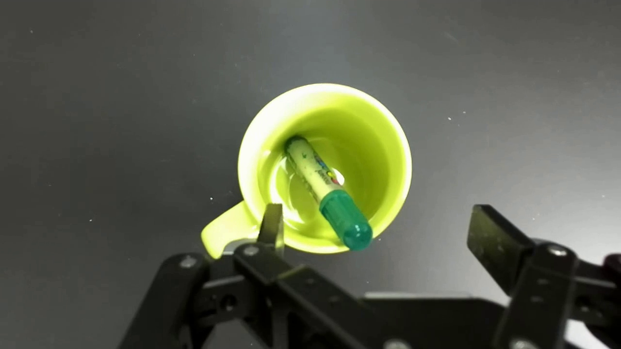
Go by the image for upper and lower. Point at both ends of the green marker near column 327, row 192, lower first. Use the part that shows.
column 364, row 248 and column 291, row 137
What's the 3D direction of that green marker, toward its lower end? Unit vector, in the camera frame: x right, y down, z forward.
(0.29, 0.45, -0.84)
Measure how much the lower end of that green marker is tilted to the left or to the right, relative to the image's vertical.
To the right by 33°
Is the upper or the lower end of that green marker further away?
The upper end
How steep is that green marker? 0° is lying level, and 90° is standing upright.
50°
